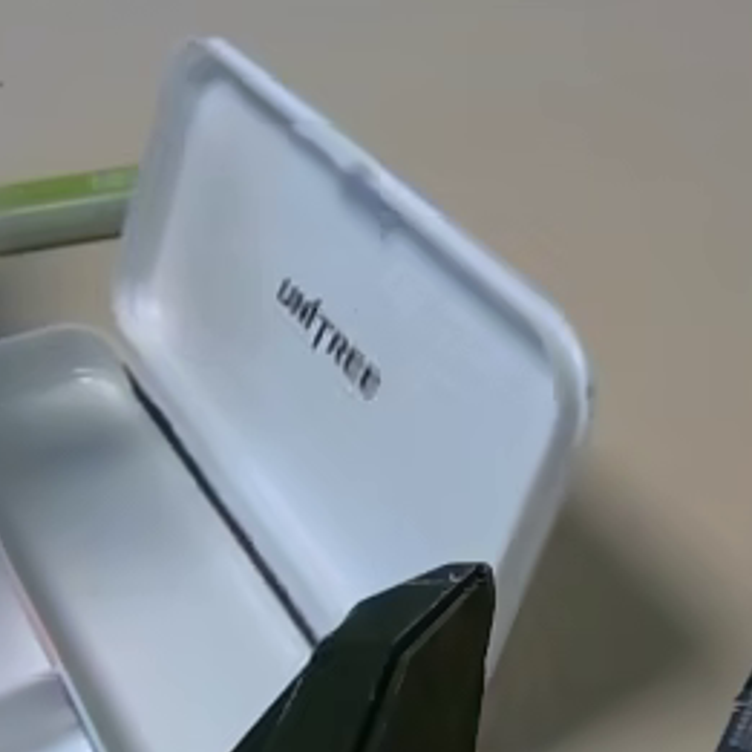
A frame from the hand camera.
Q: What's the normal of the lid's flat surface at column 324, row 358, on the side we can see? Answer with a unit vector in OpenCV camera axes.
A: (-0.88, -0.10, -0.47)
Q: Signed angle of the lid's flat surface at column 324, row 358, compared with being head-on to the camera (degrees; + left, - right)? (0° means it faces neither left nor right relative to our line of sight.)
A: 64
